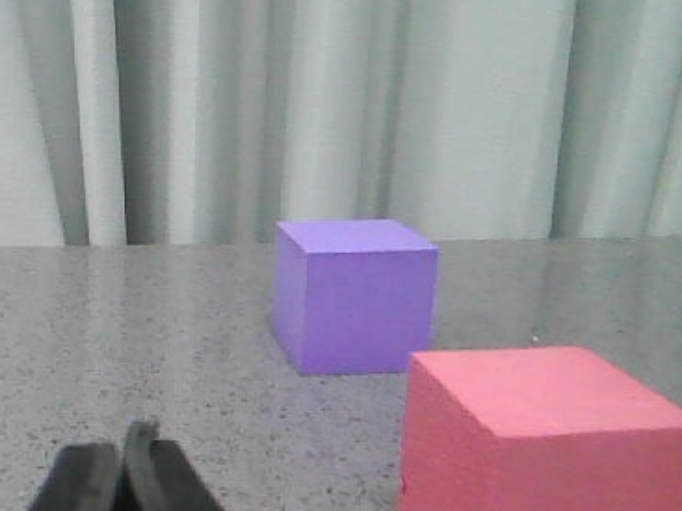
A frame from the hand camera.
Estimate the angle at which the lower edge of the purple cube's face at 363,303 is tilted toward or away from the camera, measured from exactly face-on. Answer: 19 deg away.
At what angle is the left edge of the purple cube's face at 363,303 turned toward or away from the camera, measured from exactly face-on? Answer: 19 deg toward.
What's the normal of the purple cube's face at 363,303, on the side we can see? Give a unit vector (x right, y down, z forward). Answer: (0.28, 0.25, -0.92)
